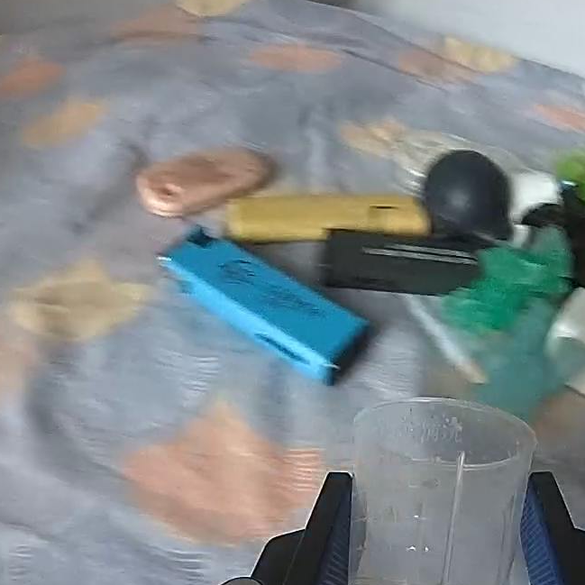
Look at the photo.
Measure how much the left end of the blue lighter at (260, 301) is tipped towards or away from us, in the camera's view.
29° away
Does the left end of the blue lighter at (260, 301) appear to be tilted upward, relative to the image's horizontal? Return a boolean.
true
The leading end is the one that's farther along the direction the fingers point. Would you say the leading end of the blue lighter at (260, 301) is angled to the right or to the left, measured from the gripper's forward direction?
left
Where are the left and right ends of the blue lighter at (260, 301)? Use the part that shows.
(170, 241) and (352, 360)
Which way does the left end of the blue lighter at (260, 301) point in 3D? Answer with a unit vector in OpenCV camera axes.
[-0.77, -0.48, 0.43]
